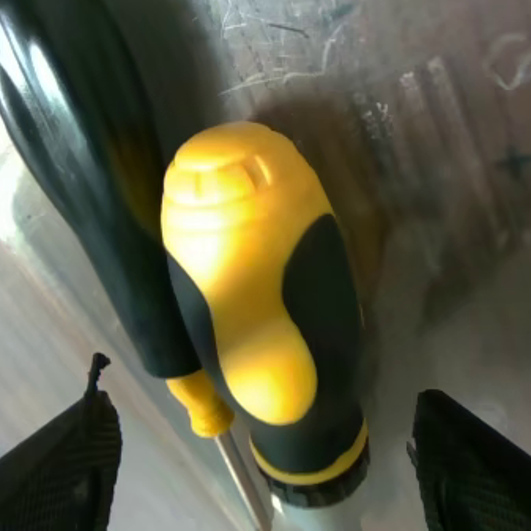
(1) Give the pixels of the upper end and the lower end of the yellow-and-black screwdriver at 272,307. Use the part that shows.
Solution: 215,127 and 334,503
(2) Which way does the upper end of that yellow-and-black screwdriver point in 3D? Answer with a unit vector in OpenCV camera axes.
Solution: x=-0.27, y=-0.88, z=-0.38
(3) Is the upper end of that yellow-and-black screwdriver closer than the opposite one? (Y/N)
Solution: Y
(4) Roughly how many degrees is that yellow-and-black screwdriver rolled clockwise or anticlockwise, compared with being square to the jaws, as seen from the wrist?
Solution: anticlockwise by 16°
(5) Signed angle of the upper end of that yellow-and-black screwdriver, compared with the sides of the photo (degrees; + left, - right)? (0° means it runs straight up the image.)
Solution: 17
